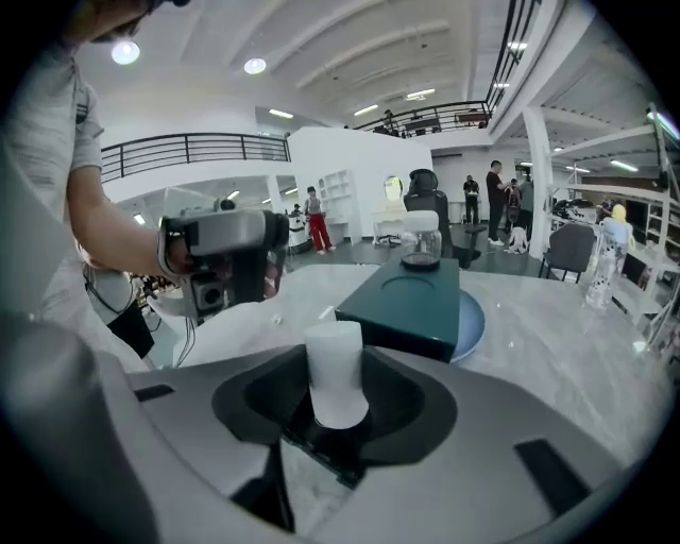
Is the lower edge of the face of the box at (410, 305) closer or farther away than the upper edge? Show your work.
Normal (right, down, forward): x=-0.13, y=-0.92, z=-0.38
Result: closer

